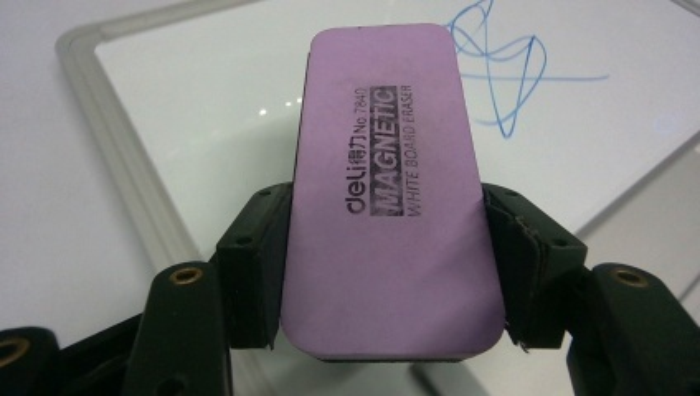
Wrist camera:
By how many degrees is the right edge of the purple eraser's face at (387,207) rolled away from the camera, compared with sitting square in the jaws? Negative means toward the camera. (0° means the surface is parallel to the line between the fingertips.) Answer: -1
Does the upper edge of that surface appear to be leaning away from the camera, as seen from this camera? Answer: yes
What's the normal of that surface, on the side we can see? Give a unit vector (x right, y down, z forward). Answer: x=-0.02, y=-0.42, z=-0.91
